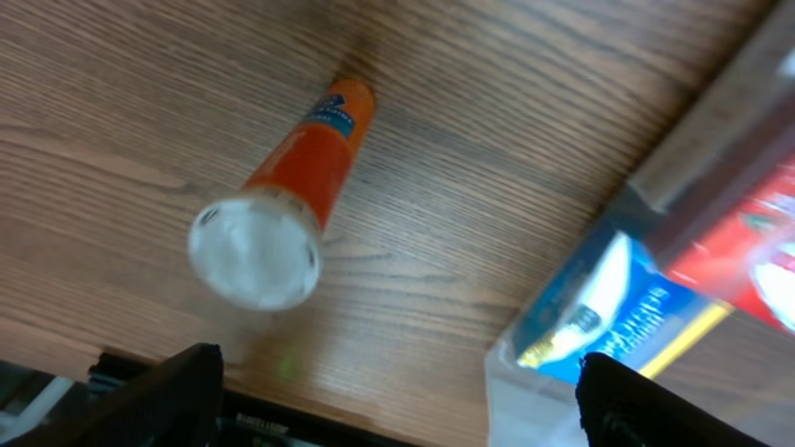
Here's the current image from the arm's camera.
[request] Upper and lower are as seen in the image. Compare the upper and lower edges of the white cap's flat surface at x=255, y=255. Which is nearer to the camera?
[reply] upper
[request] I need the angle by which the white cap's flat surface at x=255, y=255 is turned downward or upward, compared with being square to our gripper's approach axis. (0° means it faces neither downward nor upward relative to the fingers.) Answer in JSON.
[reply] {"direction": "down", "degrees": 5}
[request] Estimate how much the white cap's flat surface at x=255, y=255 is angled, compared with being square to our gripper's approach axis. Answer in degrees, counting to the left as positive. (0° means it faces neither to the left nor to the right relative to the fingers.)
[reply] 3
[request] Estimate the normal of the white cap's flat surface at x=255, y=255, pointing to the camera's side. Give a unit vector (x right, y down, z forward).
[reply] x=-0.06, y=0.51, z=-0.86
